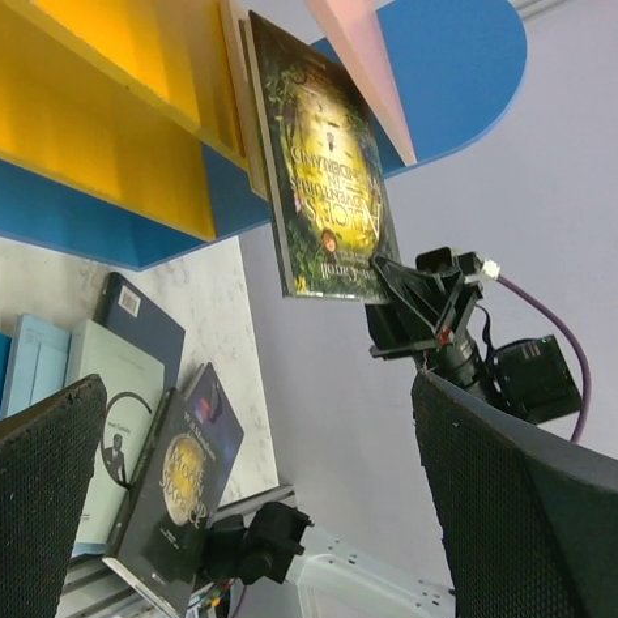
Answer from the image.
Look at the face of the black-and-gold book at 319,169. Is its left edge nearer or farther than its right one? nearer
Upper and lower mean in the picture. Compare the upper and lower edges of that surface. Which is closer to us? lower
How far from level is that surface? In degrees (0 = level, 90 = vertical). 18 degrees
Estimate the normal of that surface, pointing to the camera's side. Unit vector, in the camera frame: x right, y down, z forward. x=0.75, y=-0.22, z=-0.62
